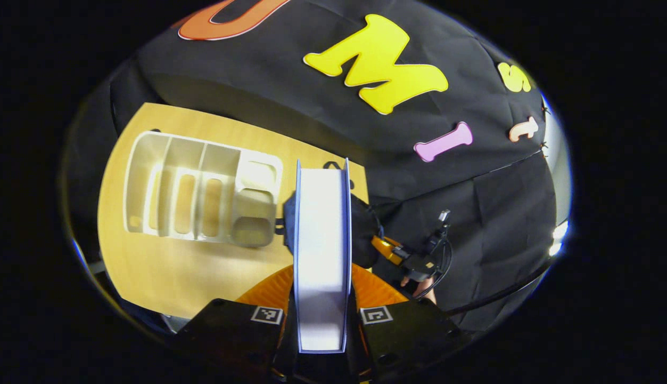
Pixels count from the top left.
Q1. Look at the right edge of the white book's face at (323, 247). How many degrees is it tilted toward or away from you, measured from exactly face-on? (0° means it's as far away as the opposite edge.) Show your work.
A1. Normal (right, down, forward): (0.06, -0.29, -0.95)
Result: 1 deg away from me

